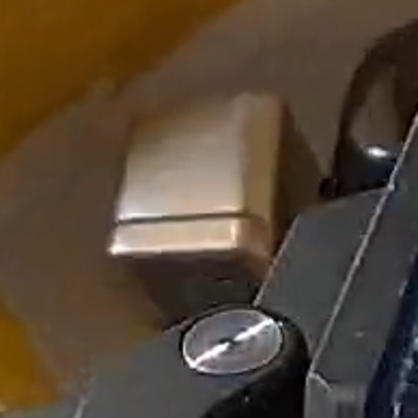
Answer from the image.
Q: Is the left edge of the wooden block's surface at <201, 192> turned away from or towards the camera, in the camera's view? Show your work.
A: Normal (right, down, forward): (-0.38, -0.54, -0.75)
Result: Away from the camera.
